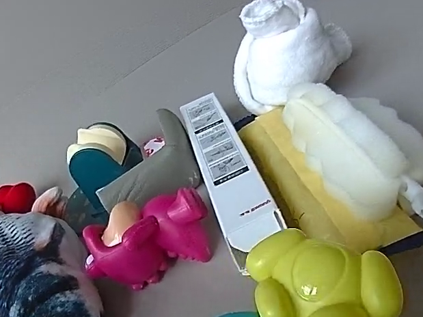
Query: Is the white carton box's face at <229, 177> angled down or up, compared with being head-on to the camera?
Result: up
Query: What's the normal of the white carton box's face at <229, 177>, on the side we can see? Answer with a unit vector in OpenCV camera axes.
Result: (-0.38, -0.76, -0.53)
